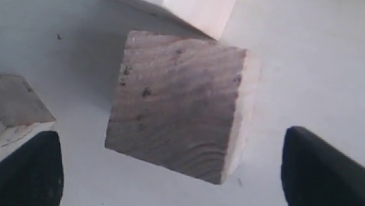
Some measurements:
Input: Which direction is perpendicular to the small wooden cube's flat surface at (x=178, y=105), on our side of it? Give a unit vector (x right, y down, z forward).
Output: (-0.31, 0.03, -0.95)
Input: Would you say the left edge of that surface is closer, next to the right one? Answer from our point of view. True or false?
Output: false
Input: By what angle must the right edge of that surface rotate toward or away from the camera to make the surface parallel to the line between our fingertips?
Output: turn it away from the camera by 22°
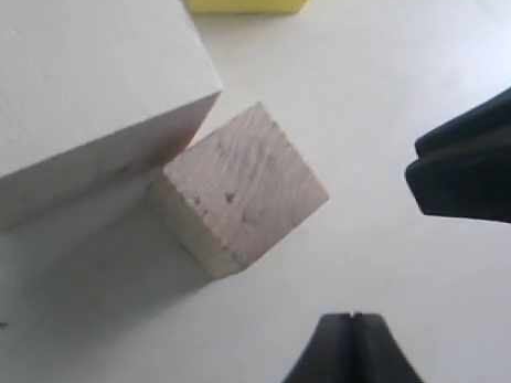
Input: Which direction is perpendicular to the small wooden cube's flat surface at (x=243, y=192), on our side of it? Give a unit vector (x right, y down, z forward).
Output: (0.29, -0.19, -0.94)
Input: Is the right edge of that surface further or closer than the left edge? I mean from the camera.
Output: further
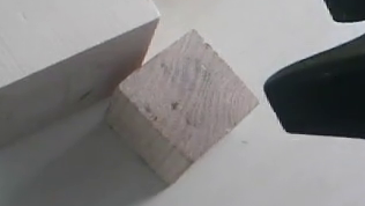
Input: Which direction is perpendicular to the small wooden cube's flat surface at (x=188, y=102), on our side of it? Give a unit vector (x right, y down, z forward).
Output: (0.20, -0.32, -0.93)
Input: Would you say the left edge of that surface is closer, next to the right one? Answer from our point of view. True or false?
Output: true
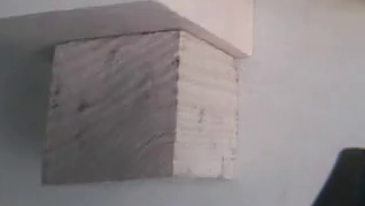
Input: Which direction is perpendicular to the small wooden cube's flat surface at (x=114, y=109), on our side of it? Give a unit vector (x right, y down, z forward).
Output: (-0.46, -0.16, -0.88)
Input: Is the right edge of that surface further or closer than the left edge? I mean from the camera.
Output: closer
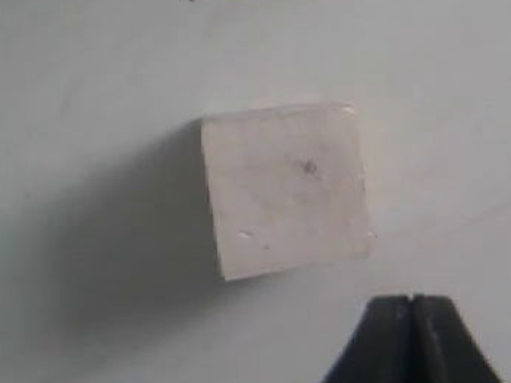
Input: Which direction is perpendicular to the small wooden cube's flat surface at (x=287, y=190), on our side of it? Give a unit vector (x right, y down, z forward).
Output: (0.04, 0.10, -0.99)
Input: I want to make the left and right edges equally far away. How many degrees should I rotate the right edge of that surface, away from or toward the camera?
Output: turn it toward the camera by 5°
